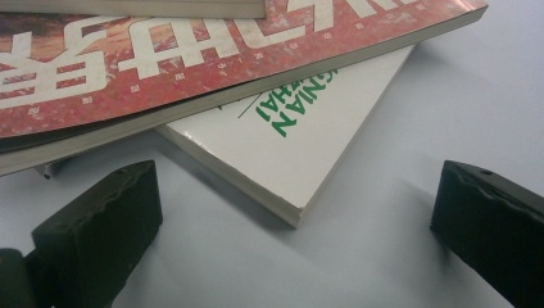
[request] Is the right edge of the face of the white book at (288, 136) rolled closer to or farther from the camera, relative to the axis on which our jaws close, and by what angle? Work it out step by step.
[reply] Normal (right, down, forward): x=-0.02, y=-0.52, z=-0.85
Line between the fingertips: x=1.00, y=0.01, z=0.01
Result: Closer by 2 deg.
